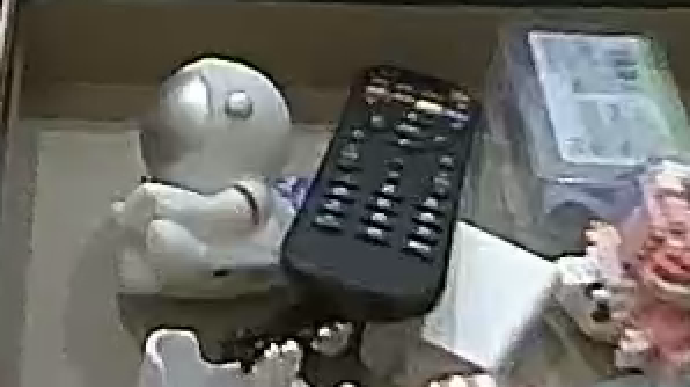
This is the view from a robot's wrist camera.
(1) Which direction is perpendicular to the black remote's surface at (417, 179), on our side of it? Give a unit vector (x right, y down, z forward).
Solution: (0.22, -0.84, -0.49)
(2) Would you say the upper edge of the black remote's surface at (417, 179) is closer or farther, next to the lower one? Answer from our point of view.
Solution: Farther.
